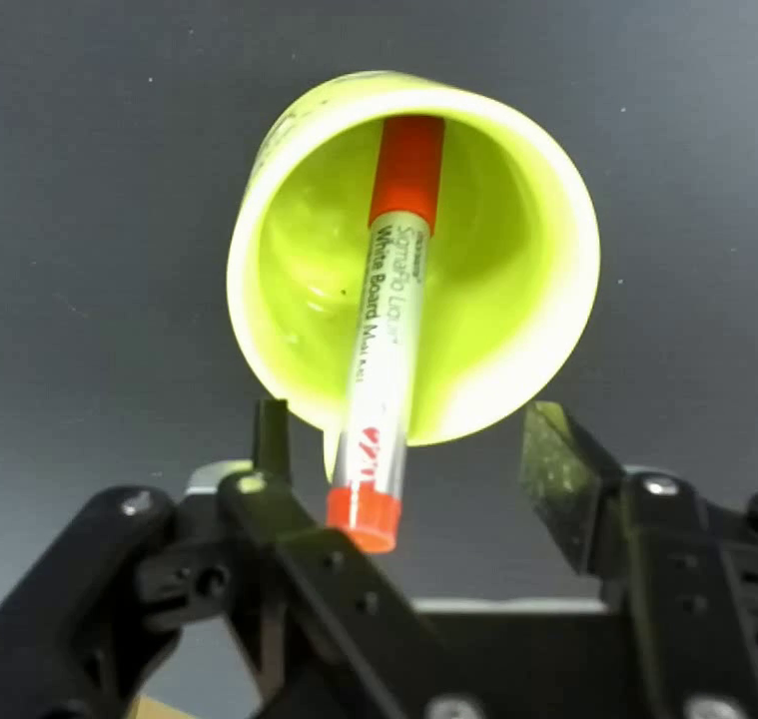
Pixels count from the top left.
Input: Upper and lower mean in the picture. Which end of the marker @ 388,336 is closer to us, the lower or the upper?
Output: the lower end
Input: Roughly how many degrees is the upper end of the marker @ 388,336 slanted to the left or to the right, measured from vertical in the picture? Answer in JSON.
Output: {"direction": "right", "degrees": 7}
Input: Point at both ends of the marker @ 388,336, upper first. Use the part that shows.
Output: 417,114 and 361,551
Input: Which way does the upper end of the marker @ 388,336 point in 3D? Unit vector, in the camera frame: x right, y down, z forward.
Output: [0.11, -0.87, 0.48]
